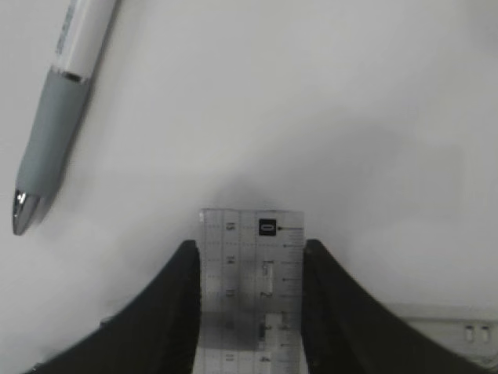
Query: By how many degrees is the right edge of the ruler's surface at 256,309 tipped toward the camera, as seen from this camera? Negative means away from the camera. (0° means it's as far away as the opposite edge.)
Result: 4
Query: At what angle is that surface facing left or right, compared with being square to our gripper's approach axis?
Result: left by 6°
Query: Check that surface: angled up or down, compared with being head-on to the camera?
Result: down
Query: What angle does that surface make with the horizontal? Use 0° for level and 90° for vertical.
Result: 2°
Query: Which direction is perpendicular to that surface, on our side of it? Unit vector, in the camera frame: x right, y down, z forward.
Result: [-0.08, 0.16, -0.98]
